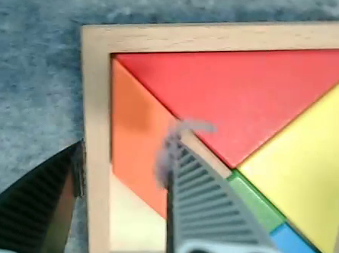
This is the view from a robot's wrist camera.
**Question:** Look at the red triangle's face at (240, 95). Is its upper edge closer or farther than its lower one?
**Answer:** Closer.

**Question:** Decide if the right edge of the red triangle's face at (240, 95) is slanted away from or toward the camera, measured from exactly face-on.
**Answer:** Away from the camera.

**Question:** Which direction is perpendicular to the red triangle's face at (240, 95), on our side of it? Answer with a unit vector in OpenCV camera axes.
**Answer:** x=0.18, y=0.36, z=-0.92

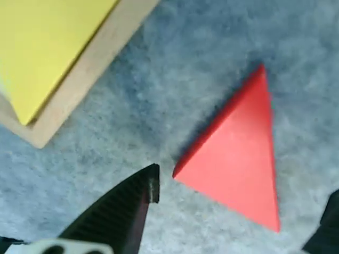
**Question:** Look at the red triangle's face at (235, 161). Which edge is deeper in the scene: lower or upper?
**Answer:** The lower edge.

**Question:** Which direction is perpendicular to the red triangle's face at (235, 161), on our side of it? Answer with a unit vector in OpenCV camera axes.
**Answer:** x=-0.16, y=0.58, z=-0.80

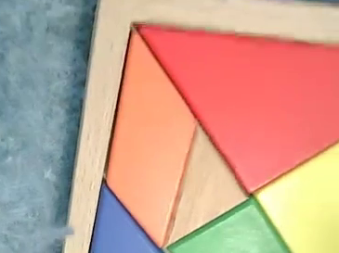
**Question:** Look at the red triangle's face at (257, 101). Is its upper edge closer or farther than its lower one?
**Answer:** Closer.

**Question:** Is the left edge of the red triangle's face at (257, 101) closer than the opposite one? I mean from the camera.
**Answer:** Yes.

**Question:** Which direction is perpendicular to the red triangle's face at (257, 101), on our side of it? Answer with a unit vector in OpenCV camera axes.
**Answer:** x=0.20, y=0.27, z=-0.94

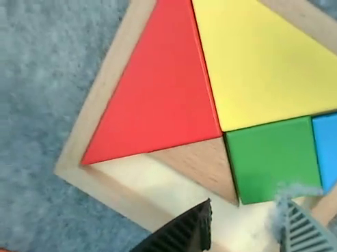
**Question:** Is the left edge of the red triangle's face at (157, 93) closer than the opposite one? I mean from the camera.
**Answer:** No.

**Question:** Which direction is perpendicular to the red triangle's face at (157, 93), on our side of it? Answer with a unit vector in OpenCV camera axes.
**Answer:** x=-0.29, y=0.19, z=-0.94

